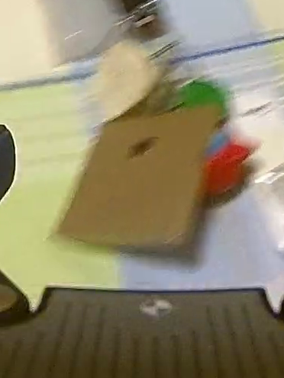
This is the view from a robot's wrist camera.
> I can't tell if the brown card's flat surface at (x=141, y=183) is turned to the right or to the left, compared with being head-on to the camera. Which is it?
left
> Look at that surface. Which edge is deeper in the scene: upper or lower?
upper
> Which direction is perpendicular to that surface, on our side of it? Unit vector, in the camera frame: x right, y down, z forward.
(-0.50, -0.53, -0.69)
